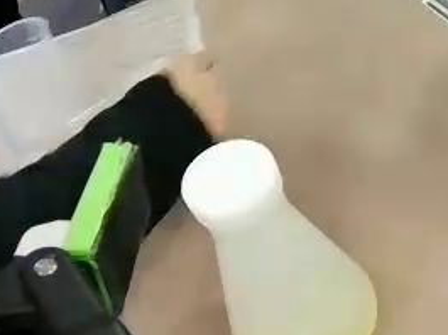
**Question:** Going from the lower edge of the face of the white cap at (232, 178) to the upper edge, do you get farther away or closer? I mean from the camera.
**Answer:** farther away

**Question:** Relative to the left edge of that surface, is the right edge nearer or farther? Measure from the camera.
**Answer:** nearer

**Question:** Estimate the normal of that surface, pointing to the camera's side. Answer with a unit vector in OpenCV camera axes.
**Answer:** x=-0.32, y=-0.65, z=-0.69

